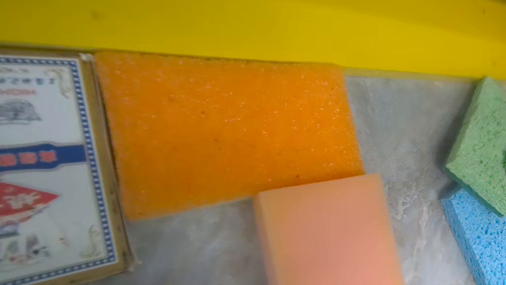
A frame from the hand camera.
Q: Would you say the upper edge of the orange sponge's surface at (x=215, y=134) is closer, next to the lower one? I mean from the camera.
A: No
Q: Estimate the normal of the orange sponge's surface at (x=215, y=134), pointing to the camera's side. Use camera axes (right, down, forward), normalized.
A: x=0.18, y=-0.27, z=-0.95
